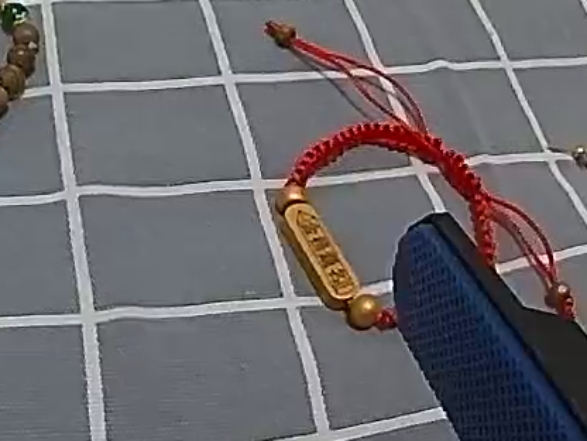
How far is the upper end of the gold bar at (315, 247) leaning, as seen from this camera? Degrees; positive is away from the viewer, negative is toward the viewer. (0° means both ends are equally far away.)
21

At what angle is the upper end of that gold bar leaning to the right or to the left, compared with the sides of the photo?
30° left

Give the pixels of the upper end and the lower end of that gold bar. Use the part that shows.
(281, 190) and (349, 305)

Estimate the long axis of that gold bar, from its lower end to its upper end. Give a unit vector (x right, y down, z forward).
x=-0.47, y=-0.79, z=0.40

